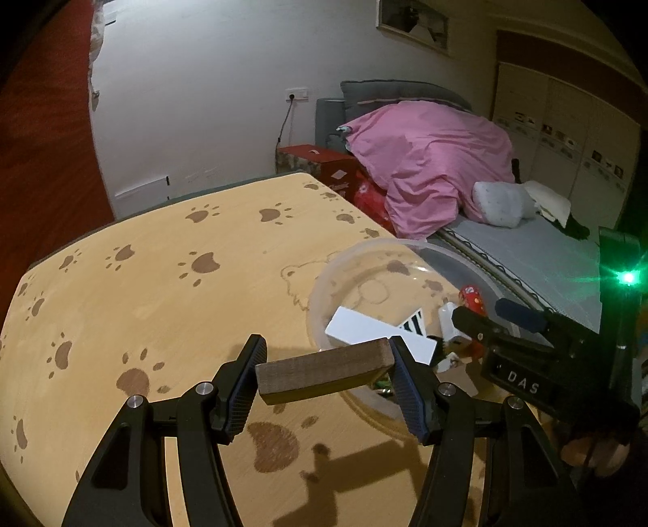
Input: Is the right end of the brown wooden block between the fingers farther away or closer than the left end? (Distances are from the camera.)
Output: farther away
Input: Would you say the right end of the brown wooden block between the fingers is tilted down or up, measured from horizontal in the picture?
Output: up
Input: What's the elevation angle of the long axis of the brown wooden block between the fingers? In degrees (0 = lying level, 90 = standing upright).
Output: 2 deg
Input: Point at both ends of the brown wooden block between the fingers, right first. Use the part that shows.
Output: <392, 354> and <258, 388>
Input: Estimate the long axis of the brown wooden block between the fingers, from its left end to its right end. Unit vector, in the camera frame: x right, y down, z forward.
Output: [0.96, -0.17, 0.23]
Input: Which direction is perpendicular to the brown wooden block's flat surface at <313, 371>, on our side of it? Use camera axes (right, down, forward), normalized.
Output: [0.07, -0.64, -0.76]
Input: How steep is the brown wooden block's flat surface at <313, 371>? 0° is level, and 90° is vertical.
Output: 9 deg
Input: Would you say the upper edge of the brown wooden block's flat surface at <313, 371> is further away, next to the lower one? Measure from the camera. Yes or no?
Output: yes
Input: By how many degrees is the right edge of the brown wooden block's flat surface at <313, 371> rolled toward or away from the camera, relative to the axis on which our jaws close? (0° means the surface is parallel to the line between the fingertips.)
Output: 3 deg away from the camera
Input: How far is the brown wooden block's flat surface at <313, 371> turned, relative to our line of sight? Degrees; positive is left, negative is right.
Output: -2
